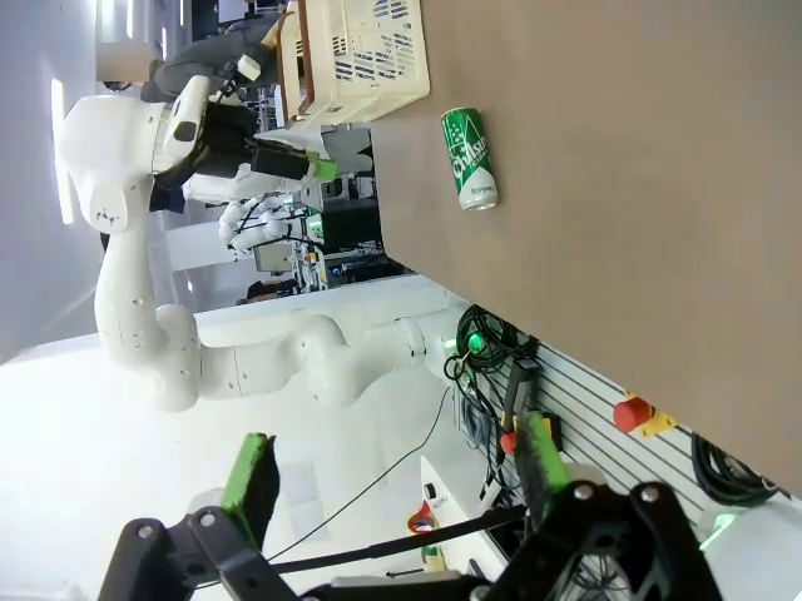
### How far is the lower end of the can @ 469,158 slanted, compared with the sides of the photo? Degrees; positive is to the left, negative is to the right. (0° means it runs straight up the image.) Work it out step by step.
Ends: lower 480,210; upper 458,107
Result: -12

